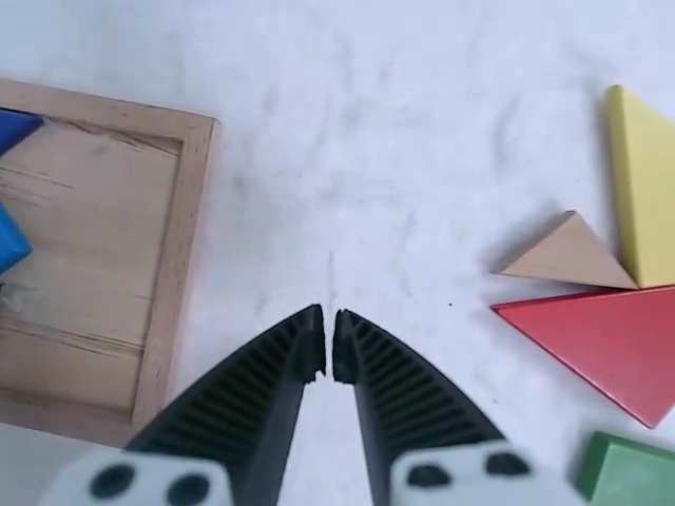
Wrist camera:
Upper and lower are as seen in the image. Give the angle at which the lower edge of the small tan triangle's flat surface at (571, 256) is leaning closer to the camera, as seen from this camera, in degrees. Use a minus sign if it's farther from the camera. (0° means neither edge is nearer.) -4
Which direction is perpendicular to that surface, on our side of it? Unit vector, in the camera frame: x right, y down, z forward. (-0.03, 0.06, -1.00)
